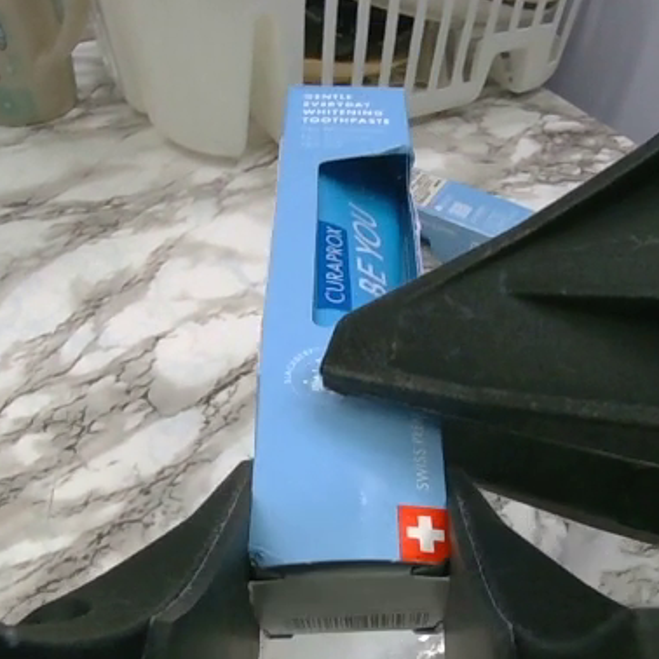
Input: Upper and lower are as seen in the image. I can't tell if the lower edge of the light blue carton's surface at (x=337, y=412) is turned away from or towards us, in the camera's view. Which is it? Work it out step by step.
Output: Normal (right, down, forward): x=-0.03, y=-0.69, z=-0.72
Result: Towards us
